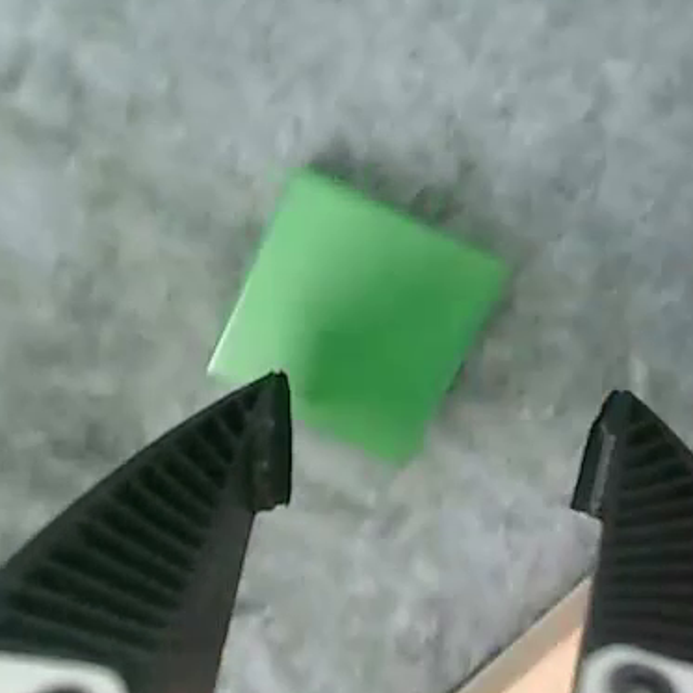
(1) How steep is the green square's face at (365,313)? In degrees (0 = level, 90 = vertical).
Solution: 4°
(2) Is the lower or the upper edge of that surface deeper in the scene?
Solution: The lower edge
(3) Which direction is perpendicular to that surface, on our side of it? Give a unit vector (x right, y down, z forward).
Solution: [-0.06, 0.28, -0.96]
